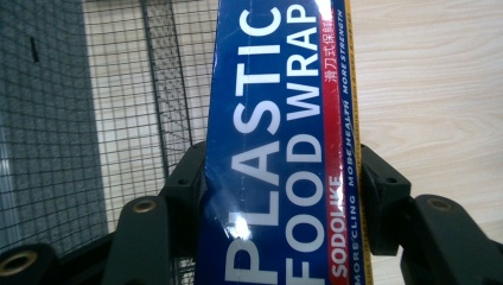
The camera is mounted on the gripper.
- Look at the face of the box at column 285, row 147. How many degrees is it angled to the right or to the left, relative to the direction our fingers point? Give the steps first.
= Normal (right, down, forward): x=-0.11, y=-0.26, z=-0.96
Fingers: x=0.00, y=-0.30, z=0.95
Result: Left by 8°.
